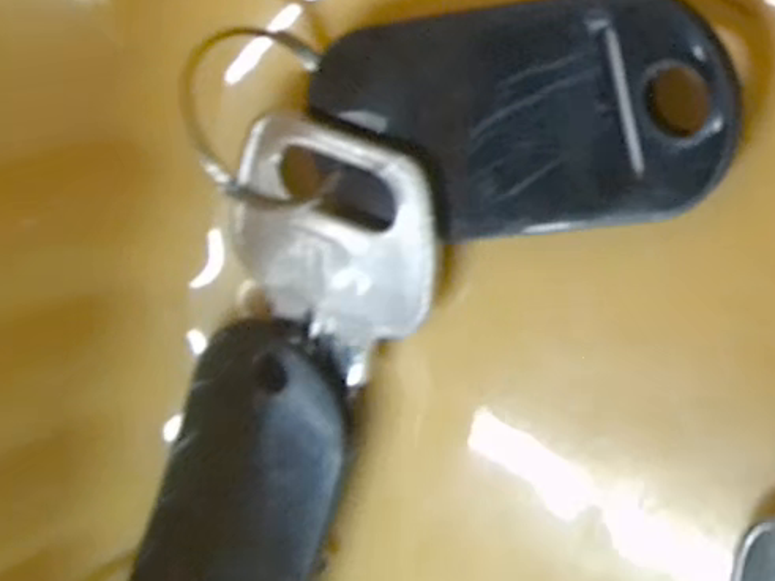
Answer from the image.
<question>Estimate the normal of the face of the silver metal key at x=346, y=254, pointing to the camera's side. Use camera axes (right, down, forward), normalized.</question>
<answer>[-0.59, 0.38, -0.71]</answer>
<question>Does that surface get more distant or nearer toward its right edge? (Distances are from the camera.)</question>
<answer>nearer</answer>
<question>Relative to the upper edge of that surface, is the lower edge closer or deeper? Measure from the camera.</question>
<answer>deeper</answer>
